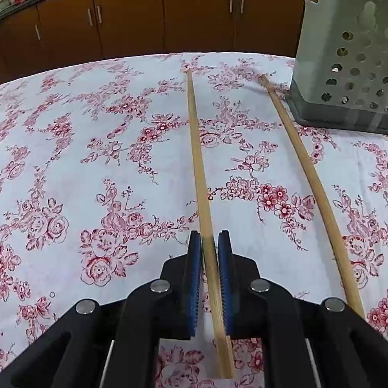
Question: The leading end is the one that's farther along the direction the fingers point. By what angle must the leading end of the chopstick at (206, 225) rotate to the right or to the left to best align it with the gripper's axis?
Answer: Turn it 8° to the right

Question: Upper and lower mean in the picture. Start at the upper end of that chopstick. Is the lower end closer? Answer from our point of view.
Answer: Yes

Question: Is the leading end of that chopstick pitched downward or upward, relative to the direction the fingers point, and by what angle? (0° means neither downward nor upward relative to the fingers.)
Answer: 35° upward

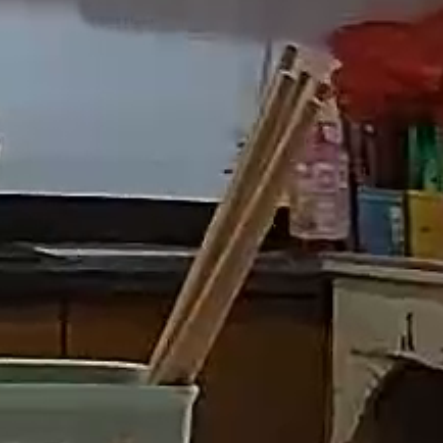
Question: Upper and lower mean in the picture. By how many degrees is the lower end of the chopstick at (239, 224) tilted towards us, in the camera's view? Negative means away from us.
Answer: 3

